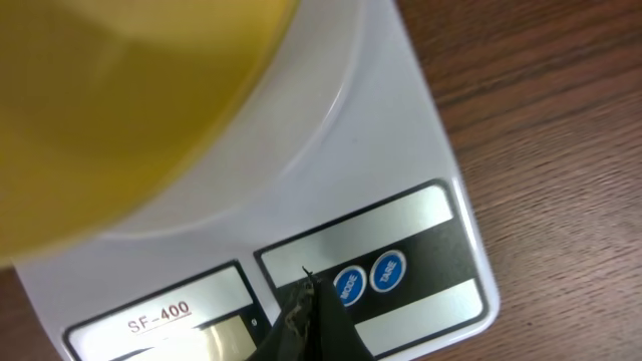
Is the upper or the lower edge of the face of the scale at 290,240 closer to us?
the upper edge
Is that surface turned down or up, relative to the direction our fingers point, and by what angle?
18° up
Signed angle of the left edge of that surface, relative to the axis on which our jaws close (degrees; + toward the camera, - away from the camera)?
1
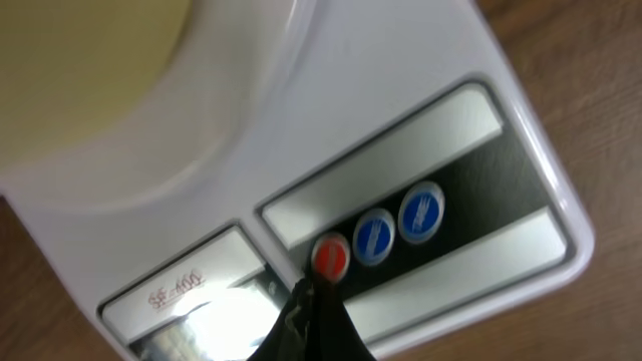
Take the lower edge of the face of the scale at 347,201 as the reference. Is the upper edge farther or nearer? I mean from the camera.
nearer
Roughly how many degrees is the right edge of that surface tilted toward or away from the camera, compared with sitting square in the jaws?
9° toward the camera
